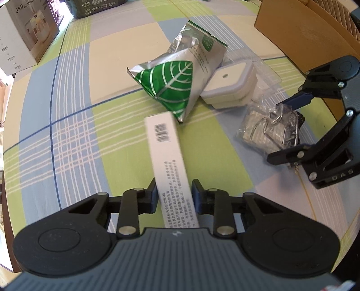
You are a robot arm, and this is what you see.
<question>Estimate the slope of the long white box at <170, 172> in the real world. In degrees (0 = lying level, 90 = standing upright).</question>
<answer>2°.</answer>
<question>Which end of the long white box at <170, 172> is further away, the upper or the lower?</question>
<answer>The upper end.</answer>
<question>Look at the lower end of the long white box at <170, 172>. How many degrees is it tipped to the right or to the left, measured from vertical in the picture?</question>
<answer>13° to the right.</answer>
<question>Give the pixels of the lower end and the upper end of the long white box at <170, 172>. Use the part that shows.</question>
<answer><184, 230> and <157, 113></answer>
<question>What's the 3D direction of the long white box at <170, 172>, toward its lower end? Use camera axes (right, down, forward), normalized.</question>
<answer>(0.23, 0.91, -0.35)</answer>
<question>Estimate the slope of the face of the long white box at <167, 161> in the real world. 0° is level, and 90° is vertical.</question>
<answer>3°.</answer>
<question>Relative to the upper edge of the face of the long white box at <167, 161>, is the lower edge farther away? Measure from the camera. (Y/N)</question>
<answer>N</answer>
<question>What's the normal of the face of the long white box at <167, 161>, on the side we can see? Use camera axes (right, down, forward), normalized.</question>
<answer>(0.03, -0.38, -0.93)</answer>
